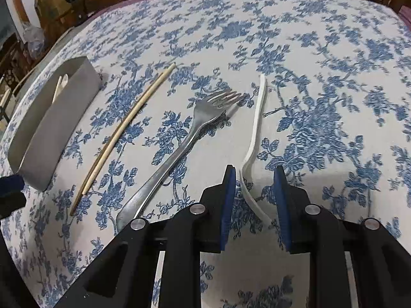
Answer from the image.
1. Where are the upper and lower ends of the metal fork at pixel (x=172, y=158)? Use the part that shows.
(x=232, y=86) and (x=119, y=232)
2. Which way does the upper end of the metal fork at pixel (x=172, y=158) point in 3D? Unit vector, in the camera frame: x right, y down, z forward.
(0.61, -0.78, 0.13)
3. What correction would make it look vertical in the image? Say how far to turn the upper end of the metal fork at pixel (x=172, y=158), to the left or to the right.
Turn it 38° left
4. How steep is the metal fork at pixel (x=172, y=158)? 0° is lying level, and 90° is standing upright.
5°
